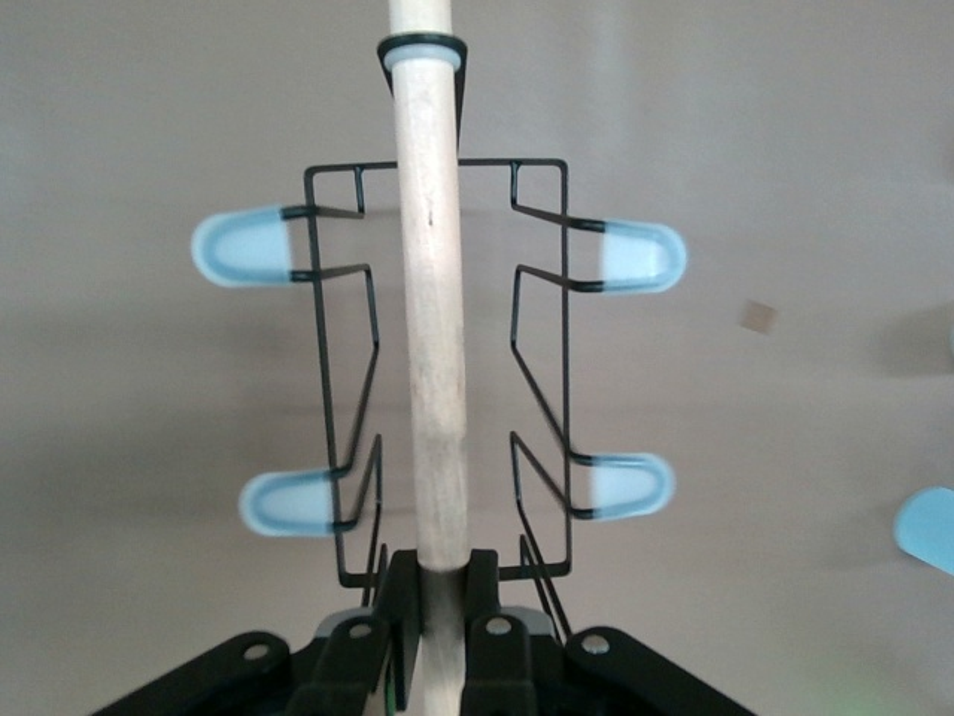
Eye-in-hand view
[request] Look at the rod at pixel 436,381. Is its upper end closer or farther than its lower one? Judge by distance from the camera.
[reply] closer
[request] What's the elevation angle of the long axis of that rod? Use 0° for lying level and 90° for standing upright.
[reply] 4 degrees
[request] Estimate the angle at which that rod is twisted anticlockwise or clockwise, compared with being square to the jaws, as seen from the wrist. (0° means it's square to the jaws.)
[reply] 0 degrees
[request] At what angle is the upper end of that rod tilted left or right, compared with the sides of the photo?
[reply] 2 degrees left
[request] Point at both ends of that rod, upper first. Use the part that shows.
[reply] 424,57 and 450,714
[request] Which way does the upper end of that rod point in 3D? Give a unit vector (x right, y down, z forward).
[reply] (-0.03, -0.99, -0.14)
